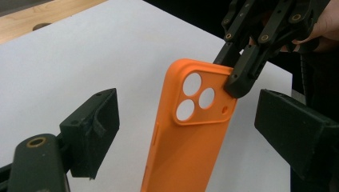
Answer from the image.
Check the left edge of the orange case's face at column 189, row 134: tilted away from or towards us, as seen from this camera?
Towards
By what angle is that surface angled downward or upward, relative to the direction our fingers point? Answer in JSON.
{"direction": "down", "degrees": 5}
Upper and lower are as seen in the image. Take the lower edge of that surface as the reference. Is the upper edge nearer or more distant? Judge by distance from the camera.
Nearer
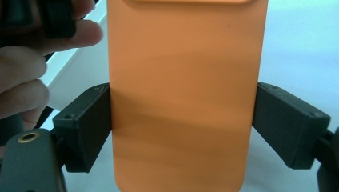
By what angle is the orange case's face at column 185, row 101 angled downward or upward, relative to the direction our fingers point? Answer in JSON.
{"direction": "up", "degrees": 8}
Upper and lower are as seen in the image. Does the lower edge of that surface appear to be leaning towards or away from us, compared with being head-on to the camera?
Away
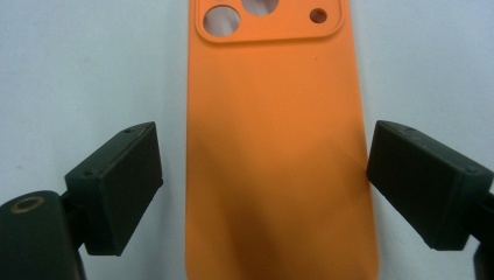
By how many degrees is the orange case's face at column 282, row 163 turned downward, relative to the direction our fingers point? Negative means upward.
-29
